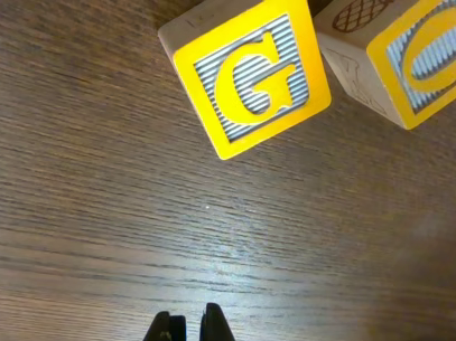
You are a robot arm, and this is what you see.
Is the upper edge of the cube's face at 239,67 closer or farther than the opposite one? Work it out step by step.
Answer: Normal (right, down, forward): [0.25, 0.47, -0.85]
Result: closer
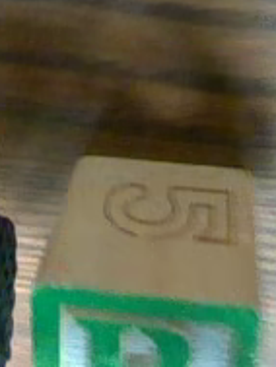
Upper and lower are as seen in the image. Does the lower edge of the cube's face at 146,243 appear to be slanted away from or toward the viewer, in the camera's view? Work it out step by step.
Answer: Normal (right, down, forward): [0.03, -0.77, -0.63]
Result: toward
